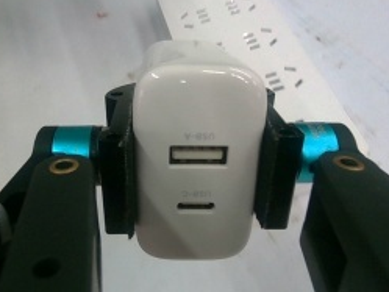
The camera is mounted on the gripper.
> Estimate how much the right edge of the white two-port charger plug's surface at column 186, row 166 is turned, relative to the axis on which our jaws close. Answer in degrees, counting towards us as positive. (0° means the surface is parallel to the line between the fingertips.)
2
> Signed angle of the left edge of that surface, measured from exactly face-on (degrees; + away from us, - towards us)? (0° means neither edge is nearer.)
-3
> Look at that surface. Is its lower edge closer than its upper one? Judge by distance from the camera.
no
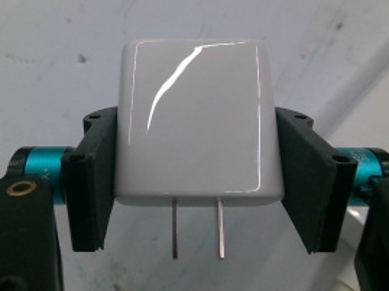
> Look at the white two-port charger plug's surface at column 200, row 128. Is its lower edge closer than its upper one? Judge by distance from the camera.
yes
